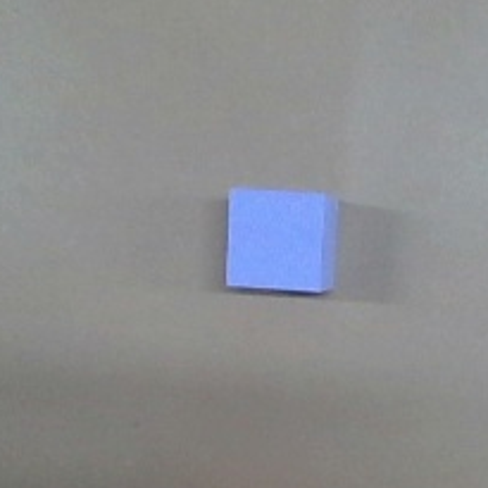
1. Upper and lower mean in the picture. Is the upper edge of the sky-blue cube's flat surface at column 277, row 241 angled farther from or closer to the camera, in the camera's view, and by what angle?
0 degrees
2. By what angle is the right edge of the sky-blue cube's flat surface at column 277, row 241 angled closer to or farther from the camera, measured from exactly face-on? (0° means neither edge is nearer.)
13 degrees closer
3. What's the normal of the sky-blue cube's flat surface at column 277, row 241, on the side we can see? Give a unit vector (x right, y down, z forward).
x=-0.26, y=0.00, z=-0.97
